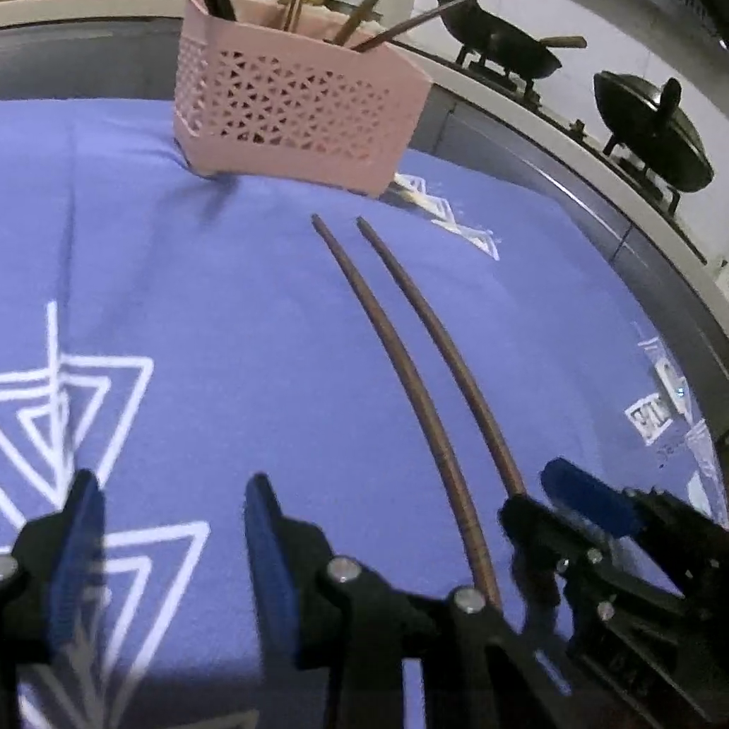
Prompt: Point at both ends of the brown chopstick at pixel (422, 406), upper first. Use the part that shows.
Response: (314, 214) and (494, 612)

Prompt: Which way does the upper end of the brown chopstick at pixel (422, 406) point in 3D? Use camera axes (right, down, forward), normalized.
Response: [-0.38, -0.79, 0.48]

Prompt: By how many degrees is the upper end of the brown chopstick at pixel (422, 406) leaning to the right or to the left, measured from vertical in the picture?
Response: To the left by 24 degrees

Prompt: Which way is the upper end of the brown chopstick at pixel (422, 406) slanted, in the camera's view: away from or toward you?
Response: Away from me

